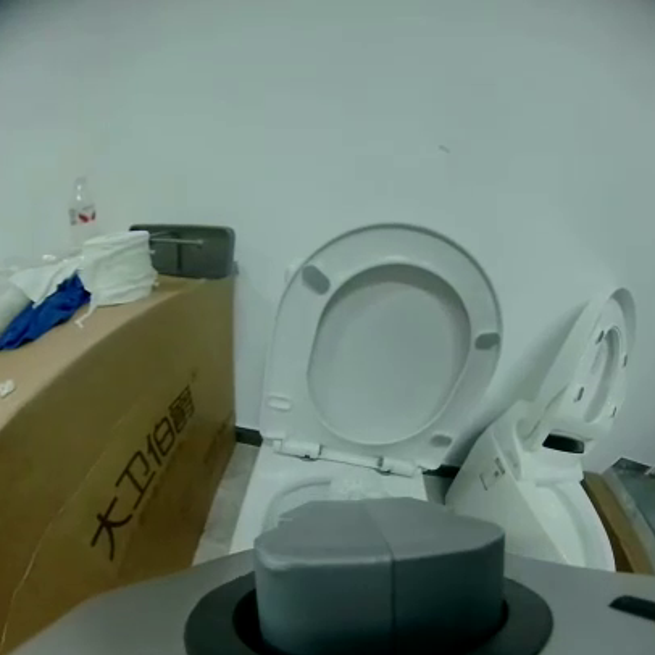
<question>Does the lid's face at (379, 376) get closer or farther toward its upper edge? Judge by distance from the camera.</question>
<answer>Closer.</answer>
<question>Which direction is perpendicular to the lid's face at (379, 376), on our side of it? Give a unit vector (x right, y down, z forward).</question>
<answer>(-0.07, 0.20, -0.98)</answer>
